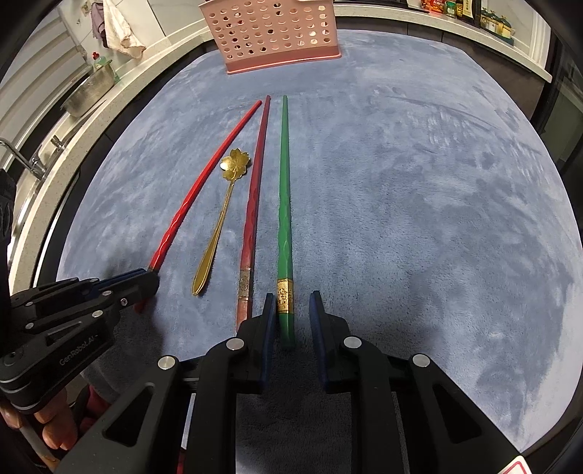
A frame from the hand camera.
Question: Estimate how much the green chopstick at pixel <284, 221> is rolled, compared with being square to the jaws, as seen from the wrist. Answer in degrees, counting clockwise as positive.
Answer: -2

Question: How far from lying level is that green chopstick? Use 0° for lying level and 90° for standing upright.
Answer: 1°

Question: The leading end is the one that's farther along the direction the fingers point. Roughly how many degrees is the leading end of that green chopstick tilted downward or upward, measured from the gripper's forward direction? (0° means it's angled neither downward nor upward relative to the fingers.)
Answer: up by 51°

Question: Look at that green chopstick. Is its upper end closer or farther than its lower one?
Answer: farther

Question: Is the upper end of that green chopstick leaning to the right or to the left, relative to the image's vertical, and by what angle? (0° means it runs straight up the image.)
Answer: 0°

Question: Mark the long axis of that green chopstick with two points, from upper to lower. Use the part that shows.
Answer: <284, 95> and <286, 347>

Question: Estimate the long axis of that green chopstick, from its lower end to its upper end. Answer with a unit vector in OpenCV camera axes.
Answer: [-0.02, -0.89, 0.45]

